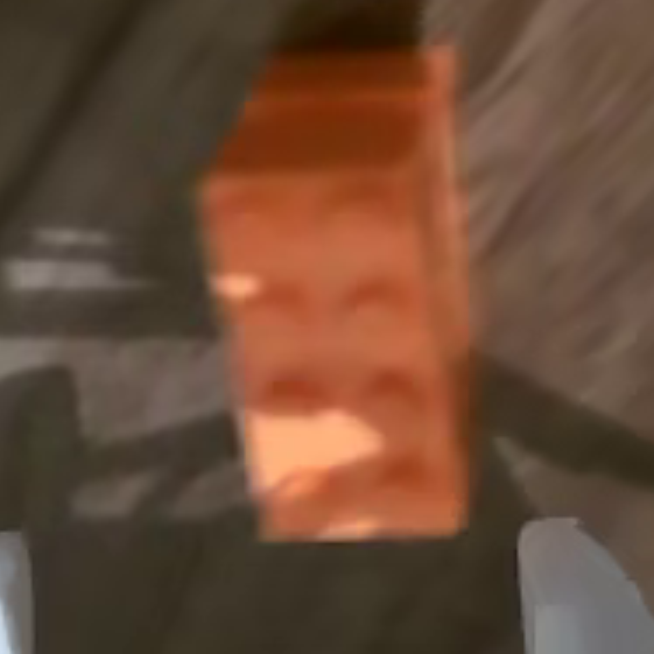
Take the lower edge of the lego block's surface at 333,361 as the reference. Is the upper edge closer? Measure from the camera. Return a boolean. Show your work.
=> Normal (right, down, forward): x=-0.15, y=0.50, z=-0.85
Result: true
